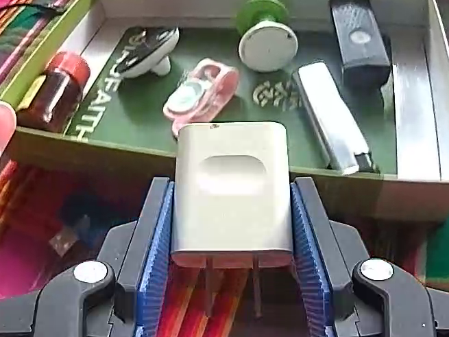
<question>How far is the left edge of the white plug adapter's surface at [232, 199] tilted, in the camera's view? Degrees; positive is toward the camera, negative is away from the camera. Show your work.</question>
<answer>Normal (right, down, forward): [-0.06, -0.39, -0.92]
Result: -3</answer>
